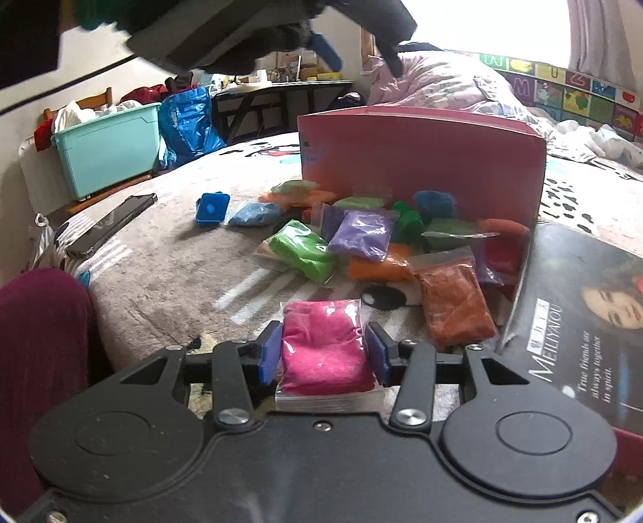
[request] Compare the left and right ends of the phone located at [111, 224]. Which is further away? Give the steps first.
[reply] Ends: right [154, 191]; left [70, 259]
Axis, left to right (right, down, forward): [0.25, -0.60, 0.76]
Result: The right end.
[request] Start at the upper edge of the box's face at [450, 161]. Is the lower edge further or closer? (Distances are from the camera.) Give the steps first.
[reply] Normal (right, down, forward): [-0.53, 0.46, -0.71]
Result: Further.
